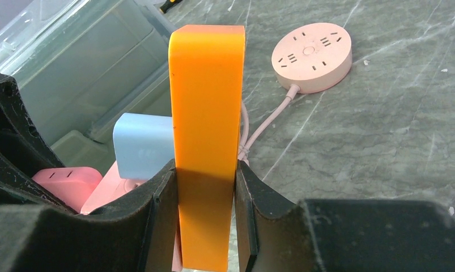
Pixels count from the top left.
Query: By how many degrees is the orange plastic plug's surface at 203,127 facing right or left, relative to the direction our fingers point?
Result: 2° left
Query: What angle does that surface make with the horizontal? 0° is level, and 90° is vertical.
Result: 63°
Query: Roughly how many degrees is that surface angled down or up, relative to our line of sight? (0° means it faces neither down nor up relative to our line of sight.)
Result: 28° down
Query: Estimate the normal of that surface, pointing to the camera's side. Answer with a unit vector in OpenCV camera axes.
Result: (-0.01, 0.50, -0.87)
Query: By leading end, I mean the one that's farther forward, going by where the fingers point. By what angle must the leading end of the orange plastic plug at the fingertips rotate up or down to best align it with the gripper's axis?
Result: turn it 69° down
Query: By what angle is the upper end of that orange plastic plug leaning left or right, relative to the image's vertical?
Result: 1° left
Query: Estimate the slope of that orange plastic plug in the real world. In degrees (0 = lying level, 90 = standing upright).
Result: 51°
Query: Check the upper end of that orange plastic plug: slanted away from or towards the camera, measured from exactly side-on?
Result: towards the camera
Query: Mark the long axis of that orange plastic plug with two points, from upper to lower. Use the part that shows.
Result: 204,25 and 207,271
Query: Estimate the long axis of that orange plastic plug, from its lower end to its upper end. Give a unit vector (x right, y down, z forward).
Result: (0.03, -0.87, -0.48)
